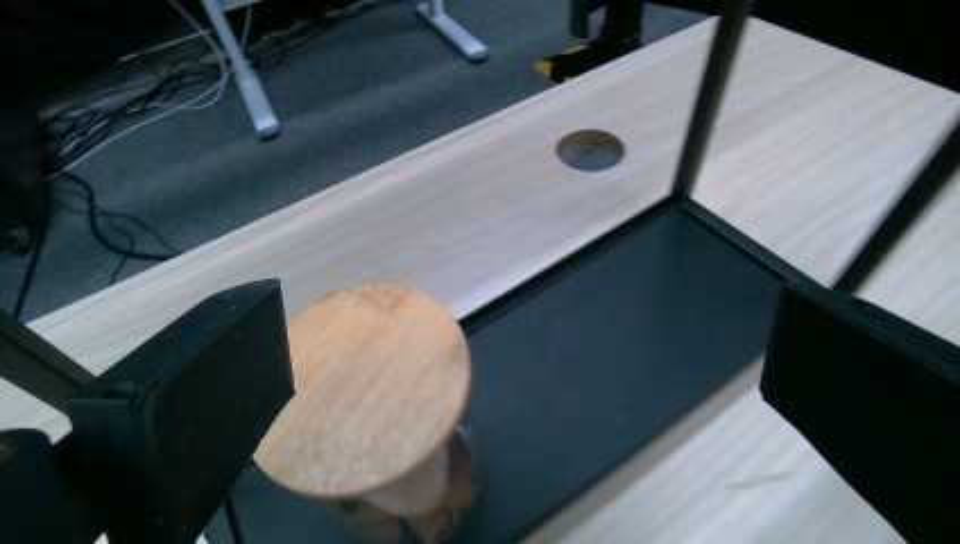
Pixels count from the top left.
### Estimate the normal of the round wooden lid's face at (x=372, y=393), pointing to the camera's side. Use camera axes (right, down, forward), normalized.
(-0.08, -0.63, -0.78)

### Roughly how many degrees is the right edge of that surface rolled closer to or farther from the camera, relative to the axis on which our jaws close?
Closer to the camera by 5 degrees

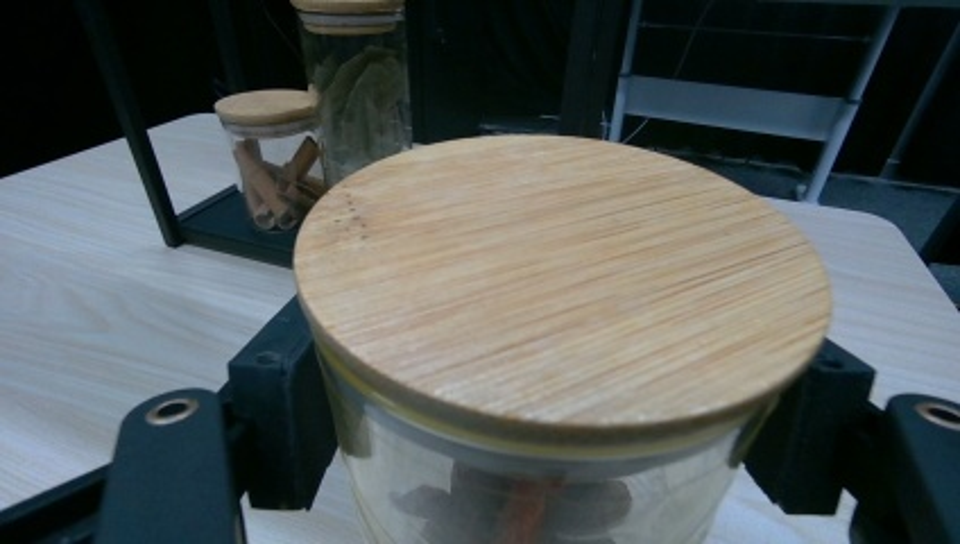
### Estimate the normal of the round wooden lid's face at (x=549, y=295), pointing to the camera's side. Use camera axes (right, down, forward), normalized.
(0.03, -0.79, -0.61)

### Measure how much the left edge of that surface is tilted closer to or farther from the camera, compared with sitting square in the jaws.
Closer to the camera by 1 degree

